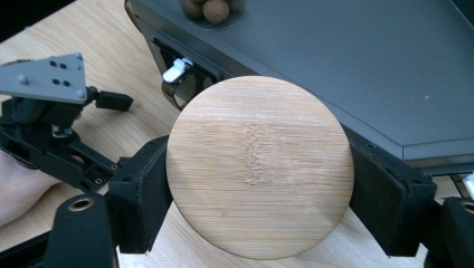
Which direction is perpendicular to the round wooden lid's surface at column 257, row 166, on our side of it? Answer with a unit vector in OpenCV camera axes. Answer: [0.03, -0.11, -0.99]
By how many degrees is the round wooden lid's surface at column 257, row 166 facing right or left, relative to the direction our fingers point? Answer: 1° right
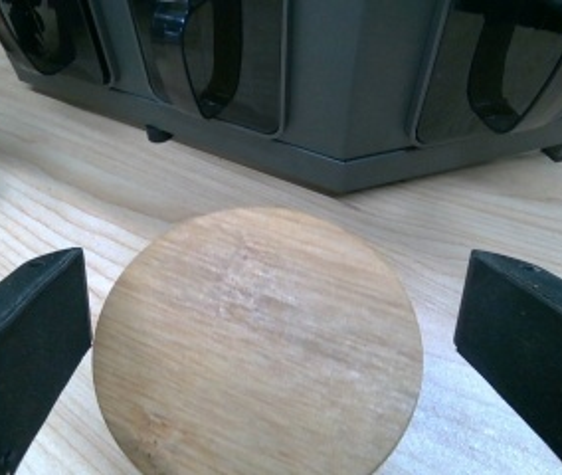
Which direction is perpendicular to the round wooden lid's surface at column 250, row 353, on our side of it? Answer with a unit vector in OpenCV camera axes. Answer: [0.00, -0.61, -0.79]
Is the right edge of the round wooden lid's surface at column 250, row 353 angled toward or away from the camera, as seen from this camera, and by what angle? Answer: 3° toward
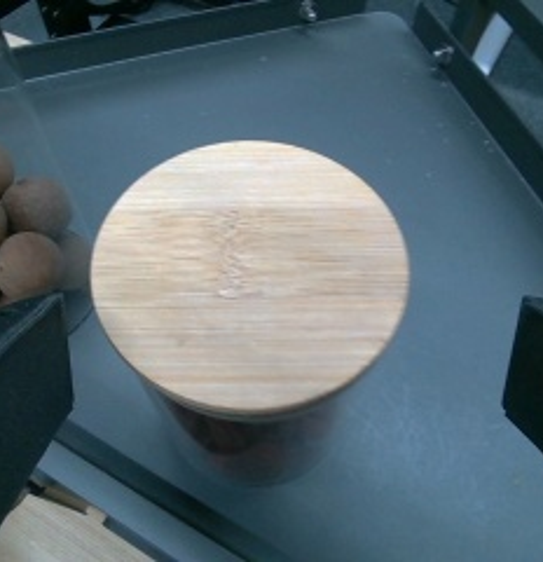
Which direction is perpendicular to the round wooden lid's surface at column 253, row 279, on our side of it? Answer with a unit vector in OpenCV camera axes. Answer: [0.03, -0.51, -0.86]
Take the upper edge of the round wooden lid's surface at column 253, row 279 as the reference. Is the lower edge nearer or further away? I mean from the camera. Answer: Nearer
